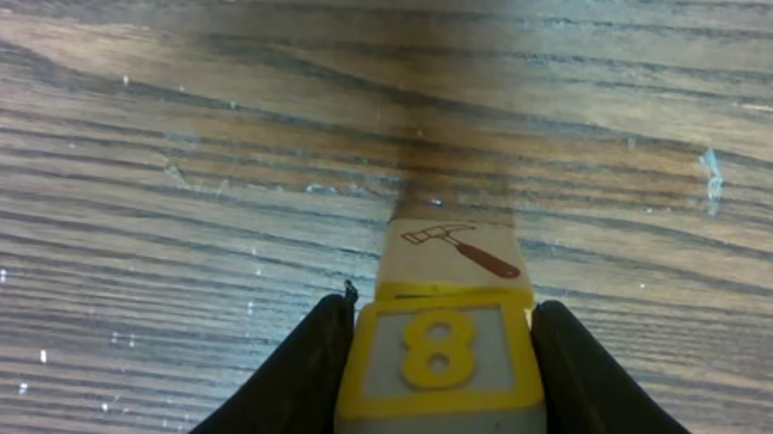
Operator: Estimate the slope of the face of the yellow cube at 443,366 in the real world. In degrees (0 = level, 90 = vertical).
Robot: 79°.
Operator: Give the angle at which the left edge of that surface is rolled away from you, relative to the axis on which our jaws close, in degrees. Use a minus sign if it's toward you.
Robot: 0
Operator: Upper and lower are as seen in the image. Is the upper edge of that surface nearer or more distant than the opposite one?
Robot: More distant.
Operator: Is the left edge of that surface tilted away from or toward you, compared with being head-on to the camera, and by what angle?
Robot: Away from me by 1°.
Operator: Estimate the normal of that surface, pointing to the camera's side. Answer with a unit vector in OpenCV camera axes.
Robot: (-0.06, -0.84, -0.53)
